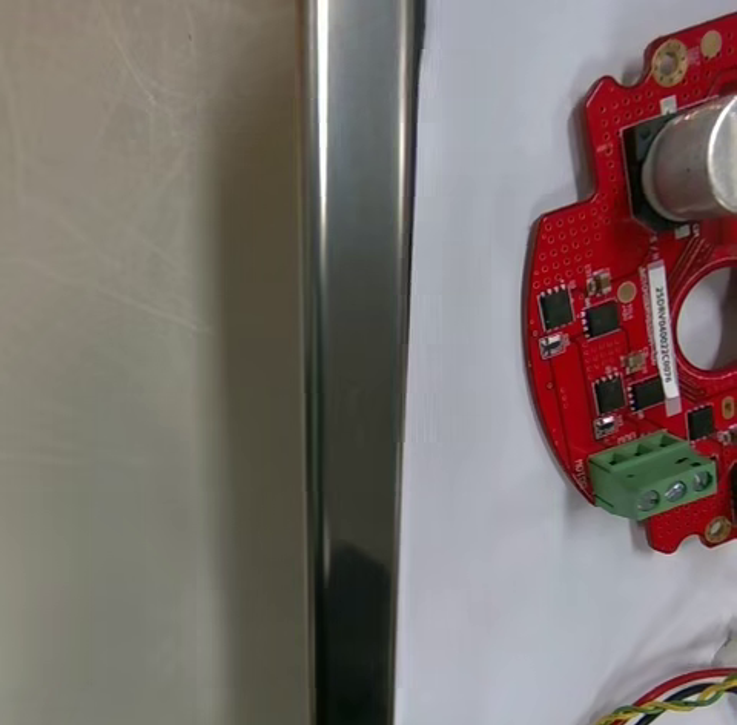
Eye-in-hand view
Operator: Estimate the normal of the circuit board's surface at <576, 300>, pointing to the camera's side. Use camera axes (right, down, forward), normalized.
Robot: (0.15, 0.06, -0.99)
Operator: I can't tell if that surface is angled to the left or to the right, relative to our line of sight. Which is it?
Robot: right
